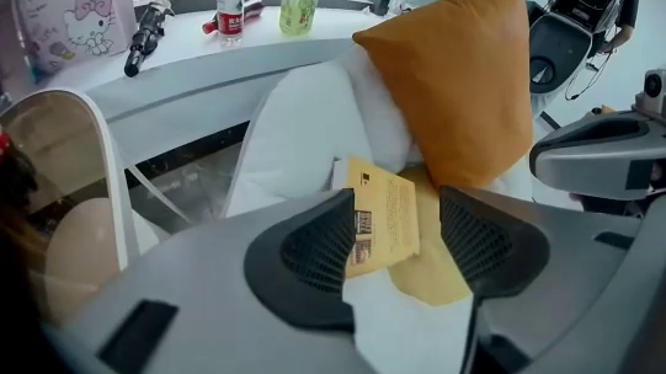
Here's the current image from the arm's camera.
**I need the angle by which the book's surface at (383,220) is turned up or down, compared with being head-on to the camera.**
3 degrees up

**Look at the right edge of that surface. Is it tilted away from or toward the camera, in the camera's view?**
away

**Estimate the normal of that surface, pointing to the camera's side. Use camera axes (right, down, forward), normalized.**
[0.69, -0.07, -0.72]

